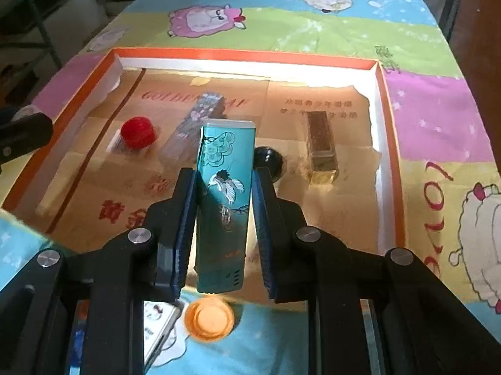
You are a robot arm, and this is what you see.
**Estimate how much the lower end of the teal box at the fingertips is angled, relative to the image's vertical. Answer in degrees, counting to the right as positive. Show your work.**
Ends: lower <217, 293>; upper <230, 119>
Result: -4

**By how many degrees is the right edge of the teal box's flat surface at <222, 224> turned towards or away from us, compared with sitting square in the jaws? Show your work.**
Normal (right, down, forward): [0.22, -0.01, -0.98]
Line between the fingertips: [1.00, -0.01, 0.08]
Result: away by 8 degrees

